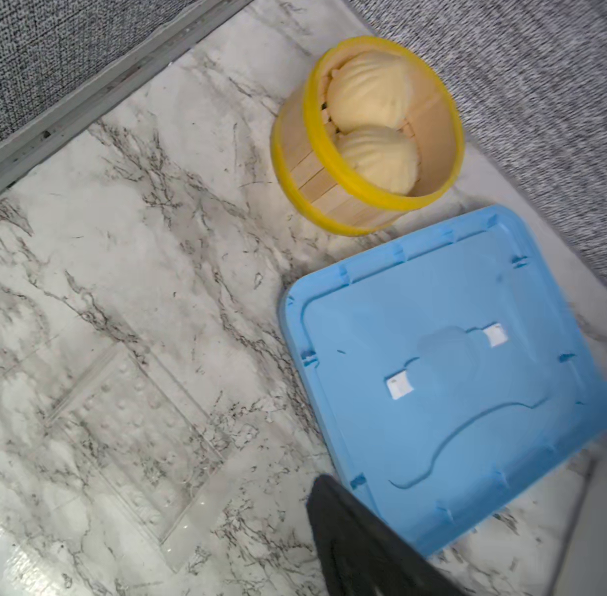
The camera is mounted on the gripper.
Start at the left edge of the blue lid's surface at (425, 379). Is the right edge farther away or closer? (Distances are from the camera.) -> farther away
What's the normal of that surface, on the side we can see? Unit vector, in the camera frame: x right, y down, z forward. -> [0.58, -0.22, -0.78]
